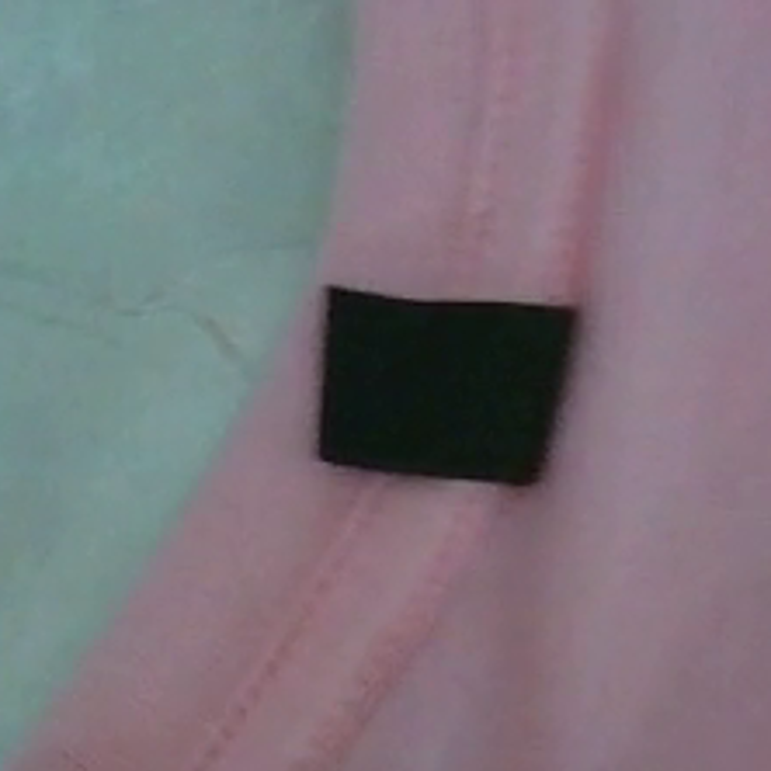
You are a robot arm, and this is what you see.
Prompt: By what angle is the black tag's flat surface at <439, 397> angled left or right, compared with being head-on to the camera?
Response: 0°.

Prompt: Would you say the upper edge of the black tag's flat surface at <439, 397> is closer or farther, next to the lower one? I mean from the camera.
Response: Farther.

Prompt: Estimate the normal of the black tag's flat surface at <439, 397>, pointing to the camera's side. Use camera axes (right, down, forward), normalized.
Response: x=-0.04, y=-0.27, z=-0.96

